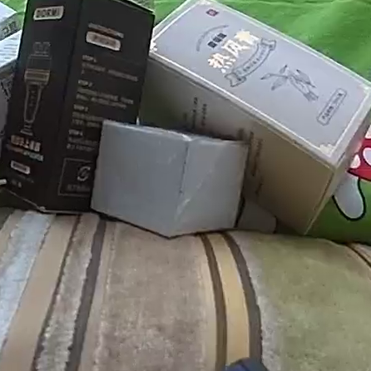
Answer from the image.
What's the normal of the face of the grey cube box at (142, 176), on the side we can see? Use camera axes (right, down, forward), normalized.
[-0.40, -0.08, -0.91]

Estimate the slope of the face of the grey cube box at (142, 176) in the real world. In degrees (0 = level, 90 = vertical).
38°

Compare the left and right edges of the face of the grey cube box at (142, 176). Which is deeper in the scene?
The left edge

